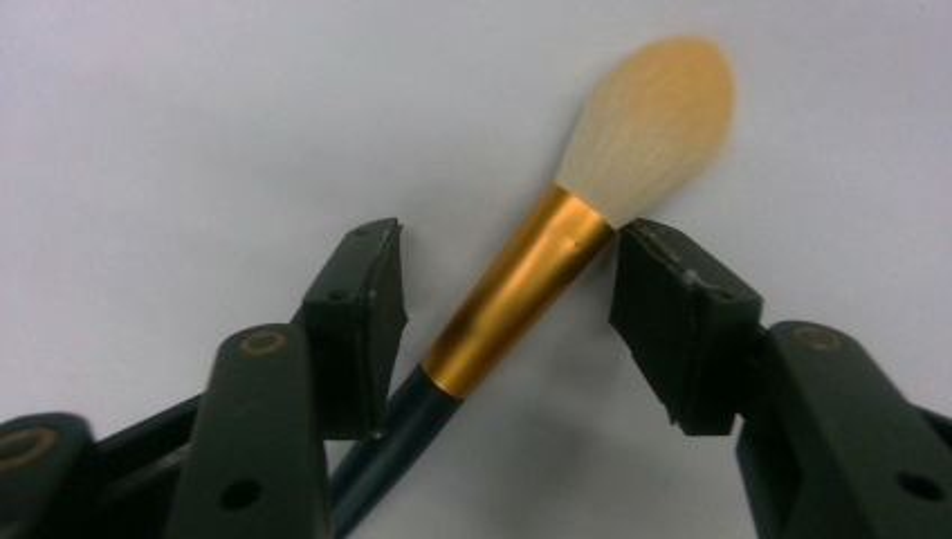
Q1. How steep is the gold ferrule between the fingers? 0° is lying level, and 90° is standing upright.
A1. 2°

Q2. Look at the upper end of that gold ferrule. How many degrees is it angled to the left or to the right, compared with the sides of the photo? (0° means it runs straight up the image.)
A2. right by 38°

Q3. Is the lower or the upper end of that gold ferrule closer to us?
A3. upper

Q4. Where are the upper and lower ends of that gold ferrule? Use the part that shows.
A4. (585, 203) and (439, 386)

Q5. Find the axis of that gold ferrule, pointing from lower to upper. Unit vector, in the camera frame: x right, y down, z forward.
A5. x=0.60, y=-0.78, z=-0.16

